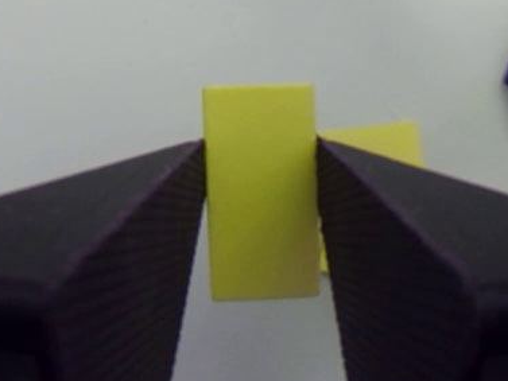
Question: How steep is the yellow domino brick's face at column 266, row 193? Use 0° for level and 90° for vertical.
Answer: 12°

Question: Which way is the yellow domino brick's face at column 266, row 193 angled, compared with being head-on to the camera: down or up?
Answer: down

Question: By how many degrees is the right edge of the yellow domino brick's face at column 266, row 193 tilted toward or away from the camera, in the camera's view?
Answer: 5° away

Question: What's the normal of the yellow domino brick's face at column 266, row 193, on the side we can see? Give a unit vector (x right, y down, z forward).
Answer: x=0.07, y=0.17, z=-0.98

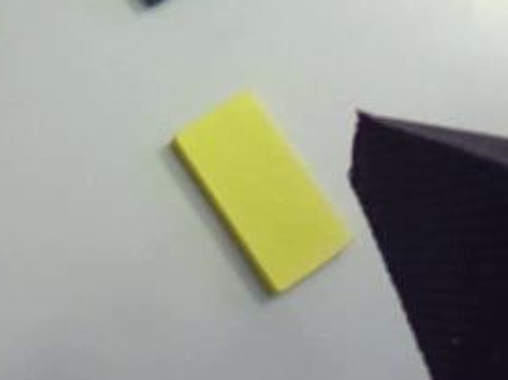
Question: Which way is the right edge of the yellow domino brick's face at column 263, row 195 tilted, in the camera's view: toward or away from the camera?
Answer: away

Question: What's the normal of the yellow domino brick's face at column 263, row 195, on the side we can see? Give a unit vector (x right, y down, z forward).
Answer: x=0.16, y=-0.15, z=-0.98

